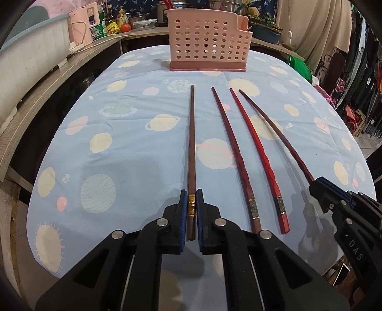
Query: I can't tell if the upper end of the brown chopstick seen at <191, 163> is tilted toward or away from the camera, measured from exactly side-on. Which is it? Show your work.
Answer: Ends: upper <192, 85>; lower <191, 241>
Axis, lower to upper (right, down, forward): [0.01, -0.80, 0.61]
Result: Away
